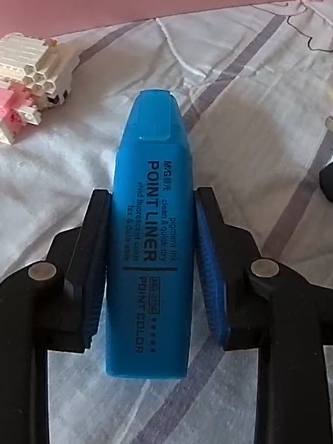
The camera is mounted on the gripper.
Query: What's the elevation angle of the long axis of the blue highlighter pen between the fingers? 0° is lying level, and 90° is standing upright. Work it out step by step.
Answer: Ends: upper (155,89); lower (146,380)
Axis, lower to upper (right, down, forward): (0.01, -0.94, 0.35)
Up: (0.03, -0.45, -0.89)
Result: 7°
